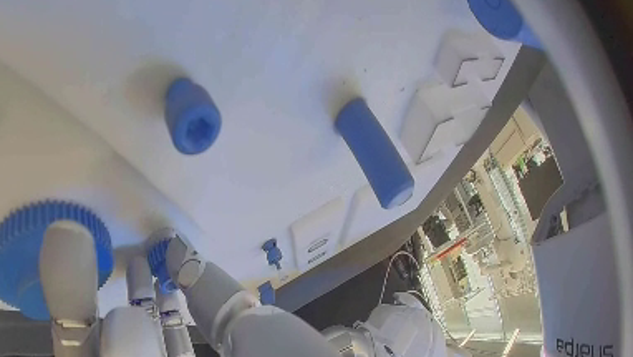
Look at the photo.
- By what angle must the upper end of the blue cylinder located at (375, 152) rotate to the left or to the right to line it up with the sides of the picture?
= Turn it 31 degrees to the right
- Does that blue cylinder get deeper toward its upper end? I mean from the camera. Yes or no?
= Yes
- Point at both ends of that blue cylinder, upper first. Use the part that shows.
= (344, 105) and (402, 203)
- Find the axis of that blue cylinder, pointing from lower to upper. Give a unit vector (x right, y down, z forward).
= [-0.49, -0.76, 0.42]
